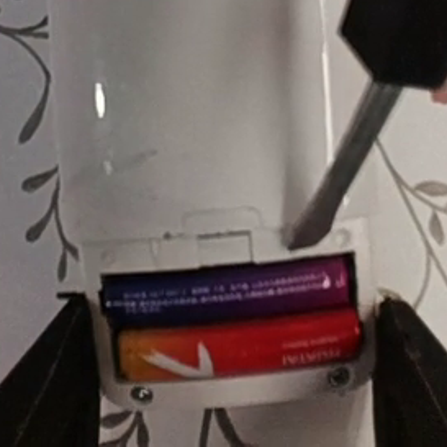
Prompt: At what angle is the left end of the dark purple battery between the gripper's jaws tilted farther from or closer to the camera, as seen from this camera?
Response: 1 degree farther.

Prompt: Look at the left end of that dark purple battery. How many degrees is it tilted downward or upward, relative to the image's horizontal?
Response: 6 degrees down.

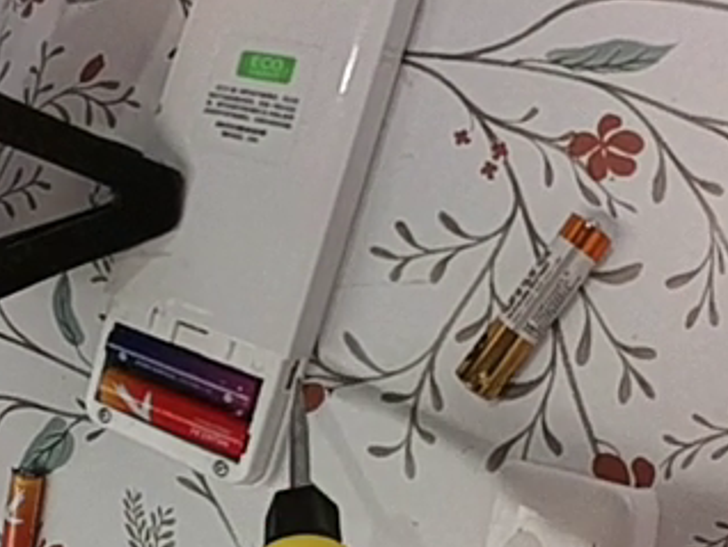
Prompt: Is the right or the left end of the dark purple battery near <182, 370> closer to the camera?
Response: Right.

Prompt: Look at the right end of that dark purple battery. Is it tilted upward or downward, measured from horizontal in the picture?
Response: Down.

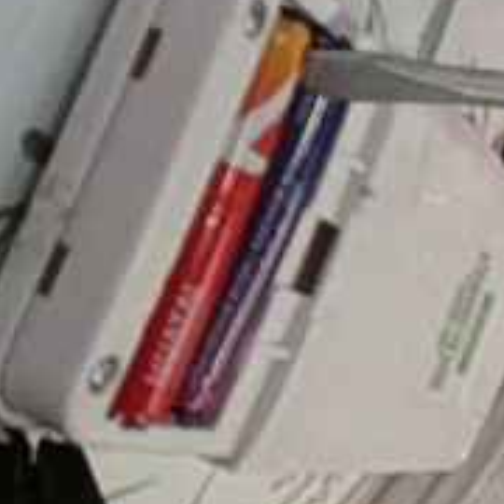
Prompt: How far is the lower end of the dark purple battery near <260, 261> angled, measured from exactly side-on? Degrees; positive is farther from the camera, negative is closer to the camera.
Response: 1

